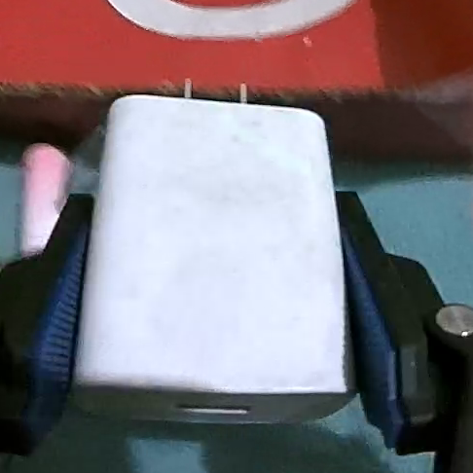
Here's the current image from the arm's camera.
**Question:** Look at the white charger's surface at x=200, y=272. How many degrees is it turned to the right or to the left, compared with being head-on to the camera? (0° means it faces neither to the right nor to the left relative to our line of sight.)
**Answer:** Right by 7°

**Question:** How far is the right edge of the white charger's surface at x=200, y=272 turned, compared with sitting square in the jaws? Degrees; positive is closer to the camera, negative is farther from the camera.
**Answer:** -6

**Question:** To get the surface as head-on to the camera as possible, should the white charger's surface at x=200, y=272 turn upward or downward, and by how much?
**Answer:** Turn it down by 25°

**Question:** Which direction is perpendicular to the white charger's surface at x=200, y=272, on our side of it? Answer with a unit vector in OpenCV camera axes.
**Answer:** (0.15, -0.47, -0.87)

